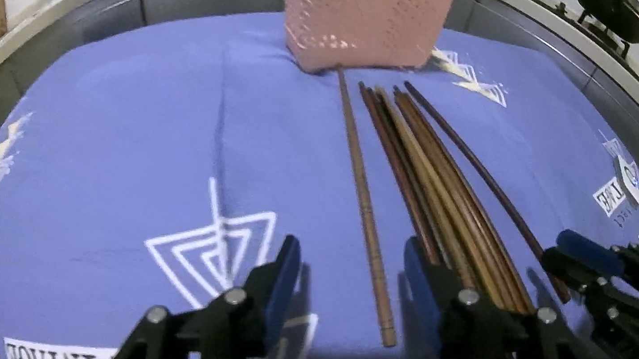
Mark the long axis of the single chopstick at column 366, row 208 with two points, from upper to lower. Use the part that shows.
column 339, row 69 and column 390, row 347
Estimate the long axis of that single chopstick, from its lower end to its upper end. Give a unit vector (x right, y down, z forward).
[-0.06, -0.81, 0.58]
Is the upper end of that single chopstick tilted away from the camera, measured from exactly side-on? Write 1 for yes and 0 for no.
1
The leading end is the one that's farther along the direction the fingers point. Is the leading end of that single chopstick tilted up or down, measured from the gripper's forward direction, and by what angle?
40 deg up
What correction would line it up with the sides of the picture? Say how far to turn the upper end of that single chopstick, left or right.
Turn it 10 deg right
